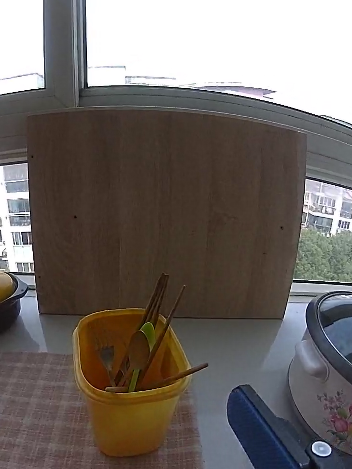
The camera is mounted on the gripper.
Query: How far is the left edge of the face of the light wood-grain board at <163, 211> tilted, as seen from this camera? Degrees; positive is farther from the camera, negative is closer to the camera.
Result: -6
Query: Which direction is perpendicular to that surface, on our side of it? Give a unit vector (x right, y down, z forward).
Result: [0.15, 0.21, -0.97]
